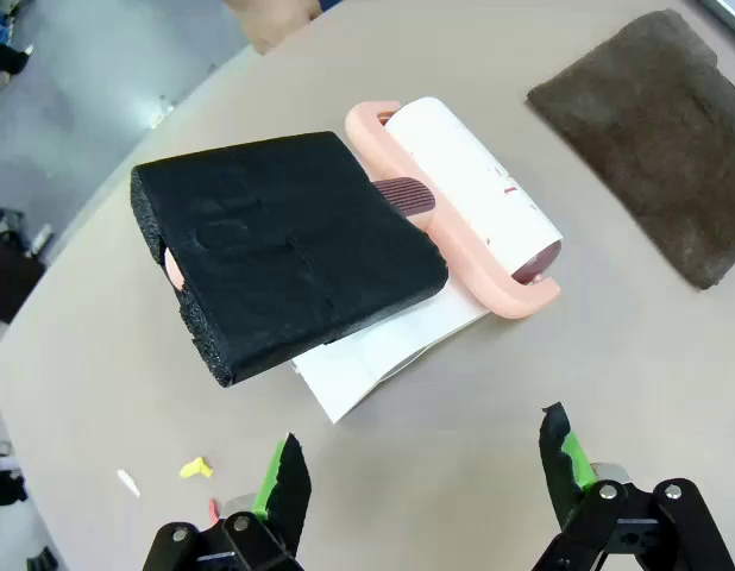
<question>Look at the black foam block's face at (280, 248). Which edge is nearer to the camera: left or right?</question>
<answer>Left</answer>
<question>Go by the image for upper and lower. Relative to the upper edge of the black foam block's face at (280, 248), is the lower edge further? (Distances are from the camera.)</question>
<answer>No</answer>
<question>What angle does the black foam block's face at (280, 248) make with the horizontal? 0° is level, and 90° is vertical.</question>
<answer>40 degrees</answer>
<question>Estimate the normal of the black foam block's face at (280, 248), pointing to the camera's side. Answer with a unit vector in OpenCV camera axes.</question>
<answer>[0.35, -0.52, -0.78]</answer>
